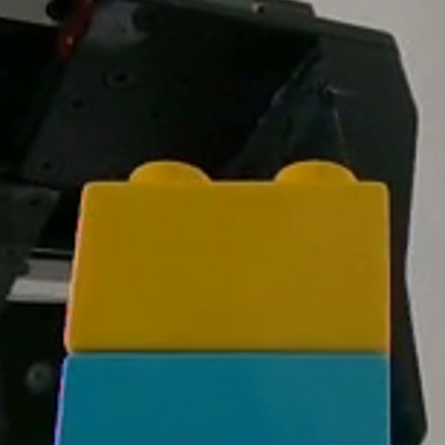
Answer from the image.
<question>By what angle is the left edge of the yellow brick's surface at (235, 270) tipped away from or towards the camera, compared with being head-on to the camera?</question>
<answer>6° away from the camera.</answer>
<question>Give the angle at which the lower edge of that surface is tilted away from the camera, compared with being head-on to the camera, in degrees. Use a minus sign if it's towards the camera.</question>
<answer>-24</answer>
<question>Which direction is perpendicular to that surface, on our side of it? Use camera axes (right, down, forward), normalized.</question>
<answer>x=-0.11, y=-0.43, z=-0.89</answer>
